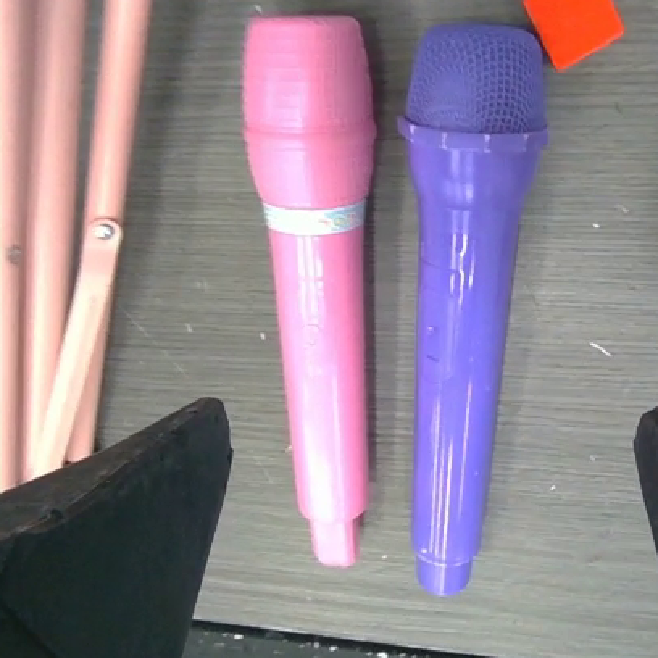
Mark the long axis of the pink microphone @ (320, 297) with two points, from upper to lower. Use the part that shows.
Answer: (304, 16) and (336, 566)
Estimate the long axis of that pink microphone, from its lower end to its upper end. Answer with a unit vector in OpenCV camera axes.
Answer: x=-0.05, y=-0.89, z=-0.46
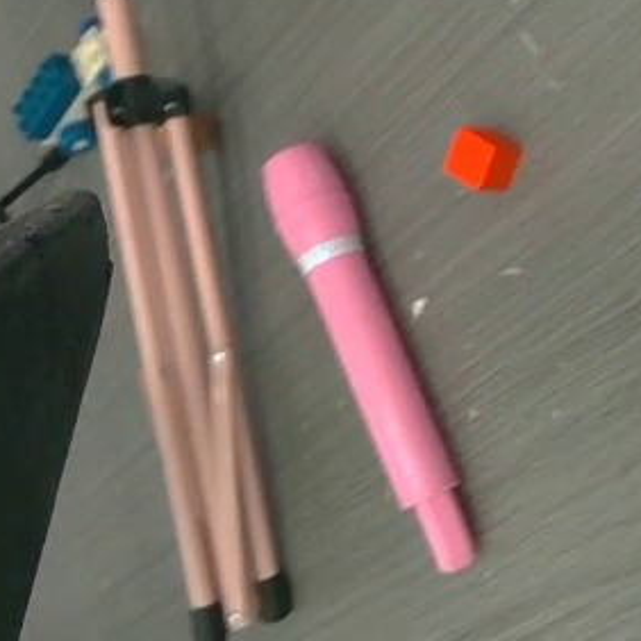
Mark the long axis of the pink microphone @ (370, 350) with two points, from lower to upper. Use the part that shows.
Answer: (460, 570) and (288, 148)
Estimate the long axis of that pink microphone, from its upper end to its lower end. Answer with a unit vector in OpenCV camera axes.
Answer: x=0.37, y=0.91, z=-0.18
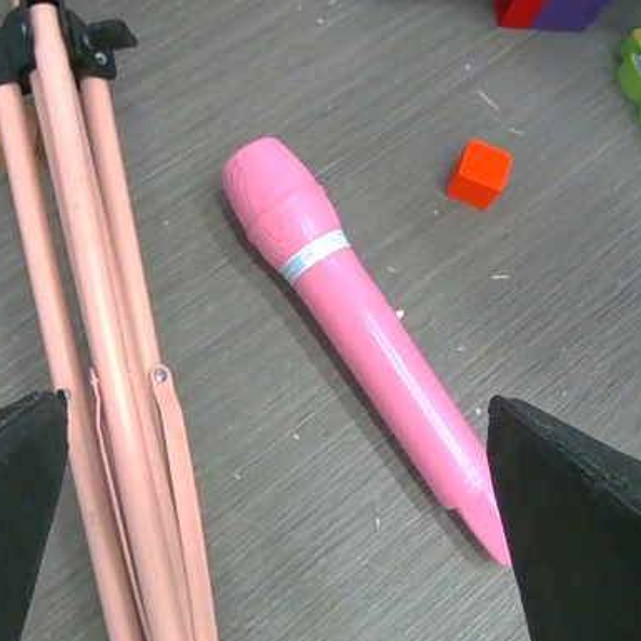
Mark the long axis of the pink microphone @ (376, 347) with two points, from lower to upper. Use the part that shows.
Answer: (516, 560) and (243, 147)
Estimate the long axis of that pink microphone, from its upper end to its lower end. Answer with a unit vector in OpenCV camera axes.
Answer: x=0.54, y=0.83, z=-0.11
